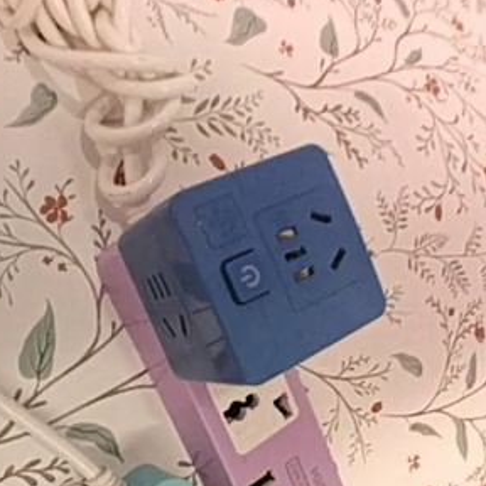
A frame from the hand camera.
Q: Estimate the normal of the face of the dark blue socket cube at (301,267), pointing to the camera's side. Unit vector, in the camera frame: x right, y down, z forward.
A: (0.45, -0.18, -0.87)
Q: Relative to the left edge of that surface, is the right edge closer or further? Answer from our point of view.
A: further
